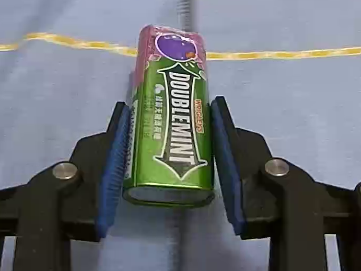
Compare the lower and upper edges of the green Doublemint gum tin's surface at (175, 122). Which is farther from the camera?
The upper edge.
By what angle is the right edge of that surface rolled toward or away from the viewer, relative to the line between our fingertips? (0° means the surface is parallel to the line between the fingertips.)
Away from the viewer by 13°.
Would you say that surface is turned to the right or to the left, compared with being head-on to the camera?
To the right.
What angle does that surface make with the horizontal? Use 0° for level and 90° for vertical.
19°.
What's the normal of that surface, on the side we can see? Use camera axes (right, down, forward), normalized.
[0.25, -0.42, -0.87]
